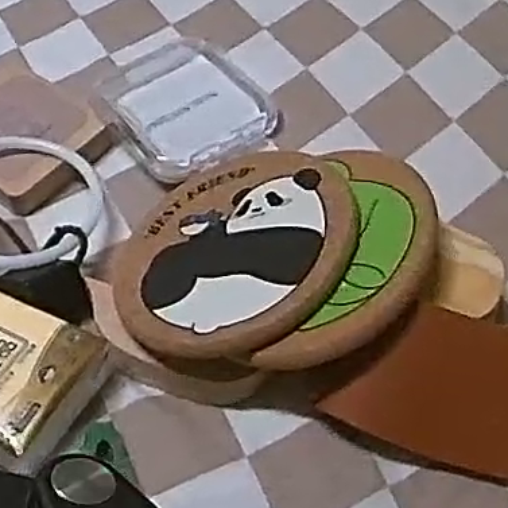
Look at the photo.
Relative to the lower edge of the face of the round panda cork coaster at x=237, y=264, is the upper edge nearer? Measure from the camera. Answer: No
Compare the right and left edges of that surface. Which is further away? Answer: The left edge
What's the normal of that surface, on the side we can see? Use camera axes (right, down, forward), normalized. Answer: [-0.27, -0.70, -0.66]
